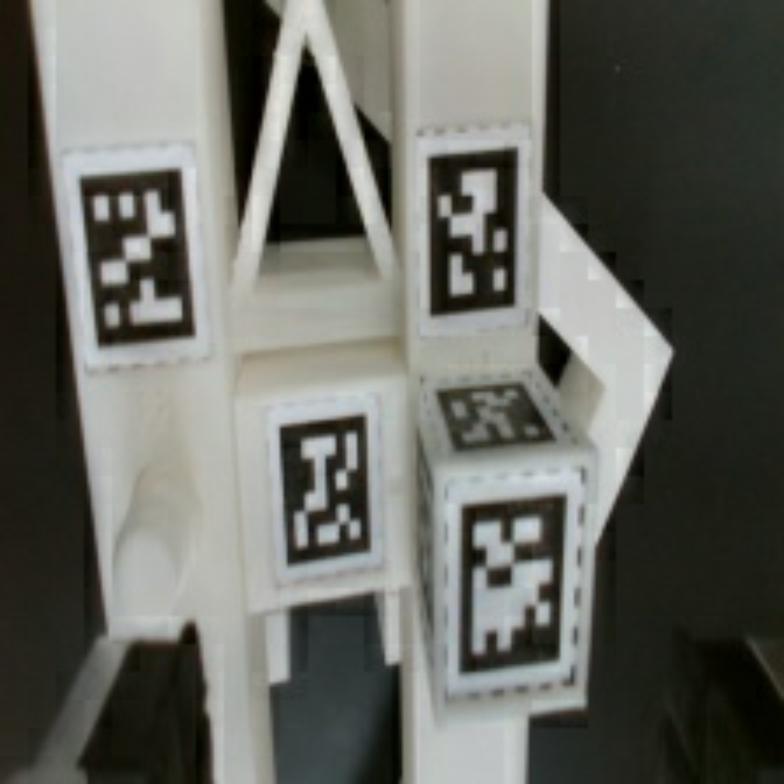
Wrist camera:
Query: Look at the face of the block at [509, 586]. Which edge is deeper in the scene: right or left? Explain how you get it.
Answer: Normal (right, down, forward): (0.12, 0.31, -0.94)
Result: Right.
